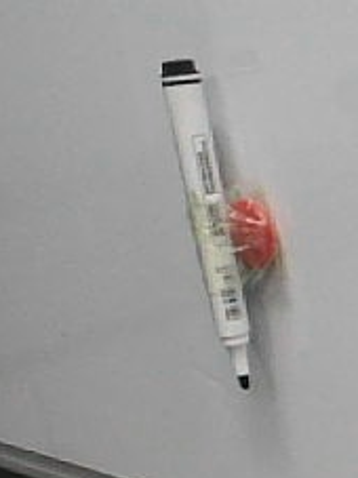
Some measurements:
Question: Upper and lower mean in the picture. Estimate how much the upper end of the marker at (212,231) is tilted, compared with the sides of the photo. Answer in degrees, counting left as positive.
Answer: 12

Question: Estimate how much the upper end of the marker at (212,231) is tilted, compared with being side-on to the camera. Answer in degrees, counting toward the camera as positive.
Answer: 10

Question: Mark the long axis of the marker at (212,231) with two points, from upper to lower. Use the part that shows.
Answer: (174,59) and (246,388)

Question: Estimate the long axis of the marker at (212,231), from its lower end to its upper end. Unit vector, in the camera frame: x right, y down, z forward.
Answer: x=-0.19, y=-0.97, z=-0.17

